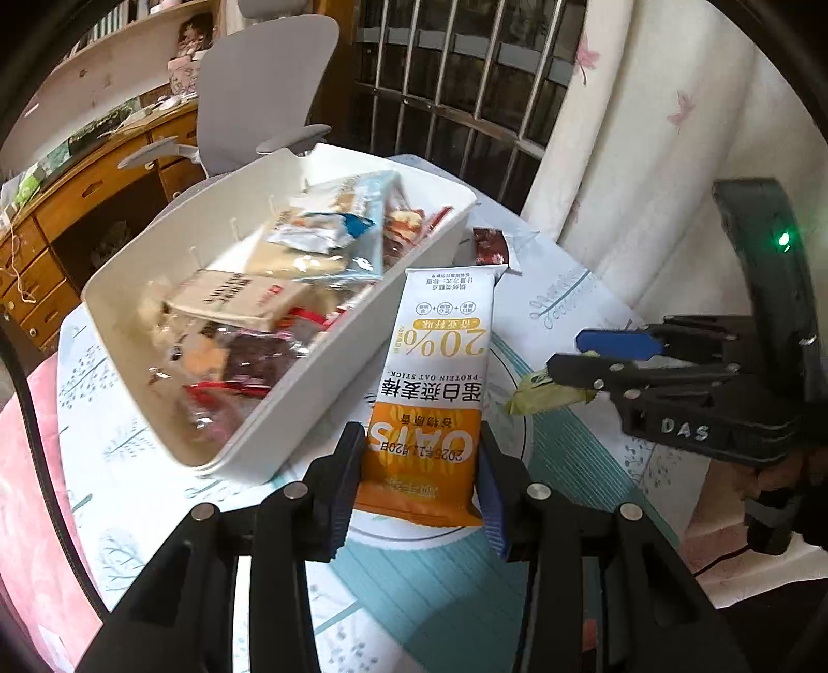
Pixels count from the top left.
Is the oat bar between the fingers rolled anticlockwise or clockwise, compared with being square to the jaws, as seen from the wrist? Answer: Clockwise
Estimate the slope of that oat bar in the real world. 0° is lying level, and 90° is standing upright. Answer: 7°
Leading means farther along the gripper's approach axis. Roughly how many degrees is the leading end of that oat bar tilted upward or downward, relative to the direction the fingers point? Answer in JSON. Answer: {"direction": "up", "degrees": 47}
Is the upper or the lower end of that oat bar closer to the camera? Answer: Lower
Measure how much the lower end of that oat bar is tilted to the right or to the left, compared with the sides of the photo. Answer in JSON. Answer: {"direction": "left", "degrees": 10}
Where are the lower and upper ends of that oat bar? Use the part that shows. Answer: (x=406, y=525) and (x=451, y=257)
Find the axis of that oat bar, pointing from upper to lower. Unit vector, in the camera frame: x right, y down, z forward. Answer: x=-0.18, y=0.85, z=-0.50
